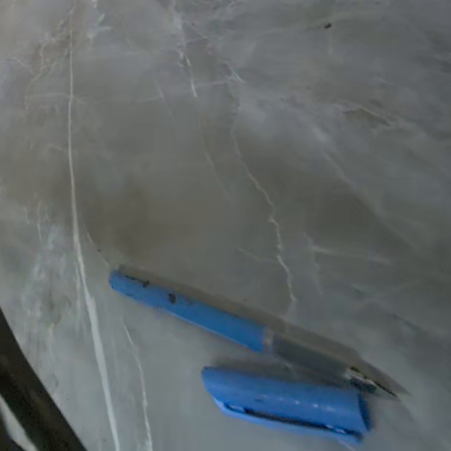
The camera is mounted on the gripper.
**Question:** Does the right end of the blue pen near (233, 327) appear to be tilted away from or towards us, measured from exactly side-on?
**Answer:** Towards us.

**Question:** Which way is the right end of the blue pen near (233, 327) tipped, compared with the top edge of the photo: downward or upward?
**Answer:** Downward.

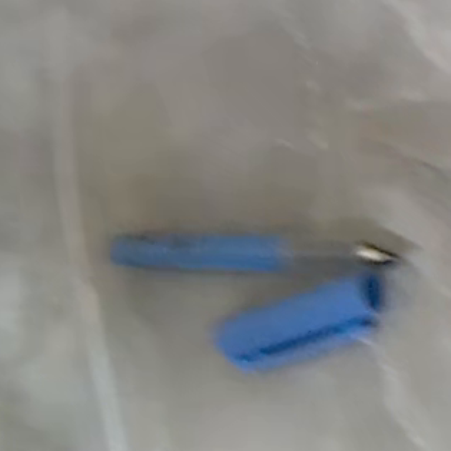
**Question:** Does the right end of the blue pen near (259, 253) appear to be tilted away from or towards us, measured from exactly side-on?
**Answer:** Towards us.

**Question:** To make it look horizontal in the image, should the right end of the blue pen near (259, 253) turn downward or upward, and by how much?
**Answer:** 0°.

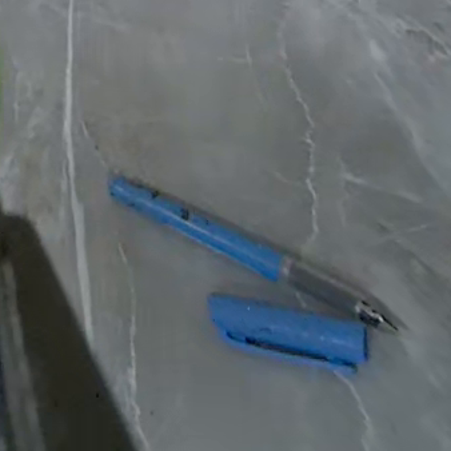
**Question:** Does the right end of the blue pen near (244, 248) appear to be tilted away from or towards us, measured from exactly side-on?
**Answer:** Towards us.

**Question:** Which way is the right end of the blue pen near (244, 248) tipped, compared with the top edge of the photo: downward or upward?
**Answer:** Downward.

